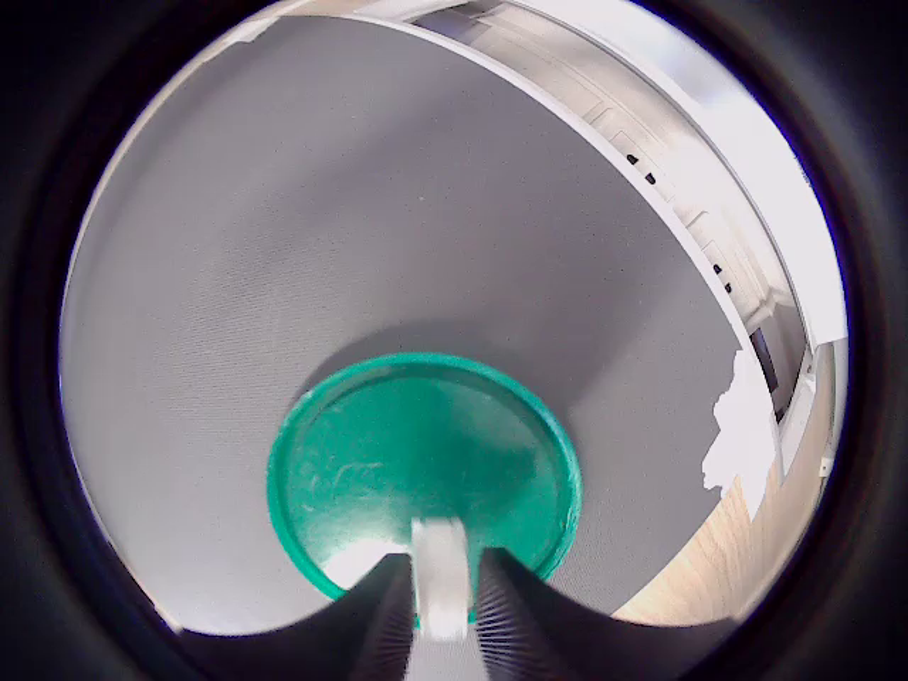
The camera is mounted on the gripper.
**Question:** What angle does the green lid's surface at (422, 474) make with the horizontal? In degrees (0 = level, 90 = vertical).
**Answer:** 1°.

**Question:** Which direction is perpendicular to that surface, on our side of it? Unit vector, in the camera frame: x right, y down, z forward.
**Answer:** (0.05, -0.02, -1.00)

